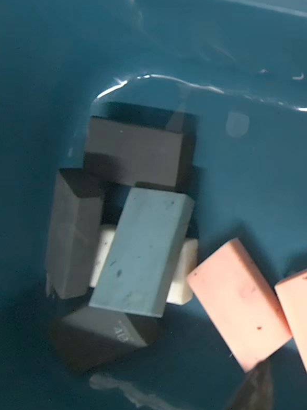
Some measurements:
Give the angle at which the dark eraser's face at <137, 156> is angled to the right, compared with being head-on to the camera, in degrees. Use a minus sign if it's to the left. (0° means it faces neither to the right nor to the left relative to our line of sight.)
-37
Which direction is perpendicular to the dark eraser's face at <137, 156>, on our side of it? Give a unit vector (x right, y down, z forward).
(-0.57, 0.02, -0.82)
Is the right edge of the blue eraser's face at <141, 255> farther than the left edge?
Nope
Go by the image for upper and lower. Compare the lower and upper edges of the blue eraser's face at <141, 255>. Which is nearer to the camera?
Lower
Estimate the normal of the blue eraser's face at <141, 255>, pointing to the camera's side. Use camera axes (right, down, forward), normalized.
(-0.49, -0.30, -0.82)
